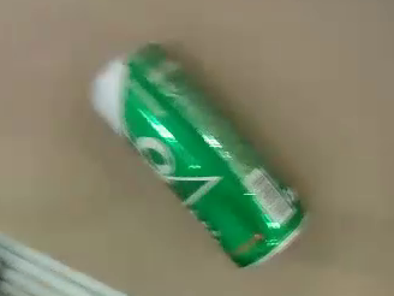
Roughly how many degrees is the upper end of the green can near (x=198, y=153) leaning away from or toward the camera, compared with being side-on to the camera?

1 deg away.

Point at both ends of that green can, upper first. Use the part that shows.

(x=111, y=61) and (x=279, y=251)

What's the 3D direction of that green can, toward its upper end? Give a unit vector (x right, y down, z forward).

[-0.66, -0.75, 0.03]

